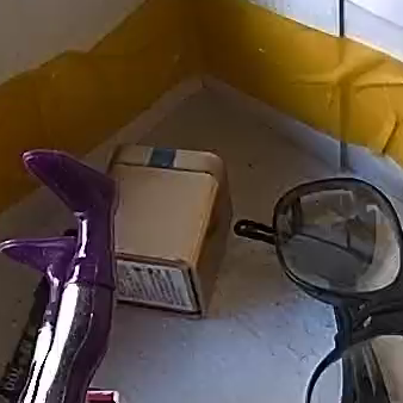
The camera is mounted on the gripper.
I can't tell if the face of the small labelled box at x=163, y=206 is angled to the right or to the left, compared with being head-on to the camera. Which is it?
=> Left.
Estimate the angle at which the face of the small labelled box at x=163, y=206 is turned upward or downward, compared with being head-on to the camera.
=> Up by 34°.
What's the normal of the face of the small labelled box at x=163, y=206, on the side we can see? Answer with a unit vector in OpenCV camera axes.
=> [-0.10, -0.55, -0.83]
